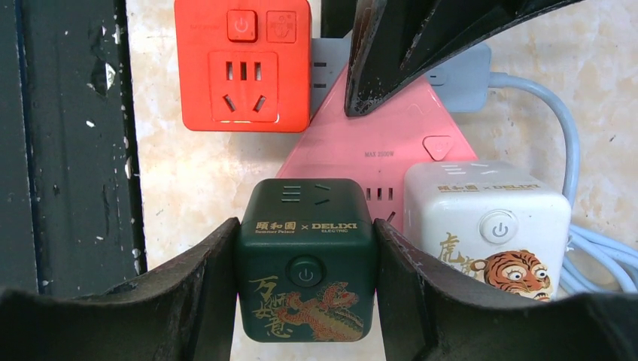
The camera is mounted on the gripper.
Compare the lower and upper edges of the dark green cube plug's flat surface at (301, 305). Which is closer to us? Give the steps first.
Normal (right, down, forward): (0.03, 0.38, -0.92)
Result: upper
